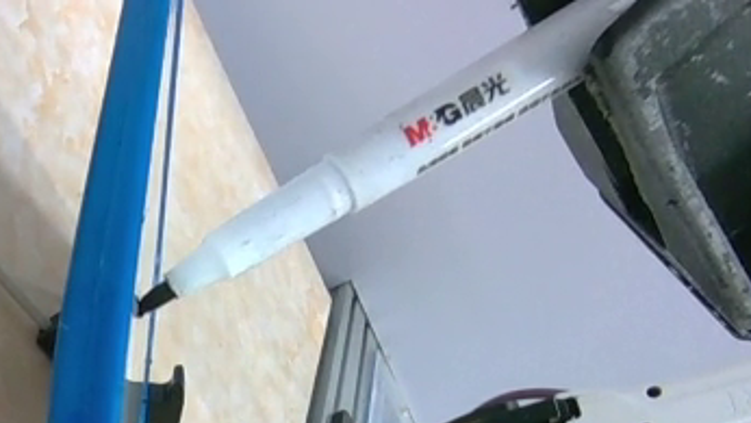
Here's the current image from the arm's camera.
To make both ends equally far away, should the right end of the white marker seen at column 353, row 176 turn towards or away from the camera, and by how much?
turn it 17 degrees towards the camera
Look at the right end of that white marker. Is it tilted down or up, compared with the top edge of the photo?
up
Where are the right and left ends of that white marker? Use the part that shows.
column 634, row 6 and column 136, row 306
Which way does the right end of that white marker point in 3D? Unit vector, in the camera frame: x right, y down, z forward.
(0.84, -0.47, 0.27)
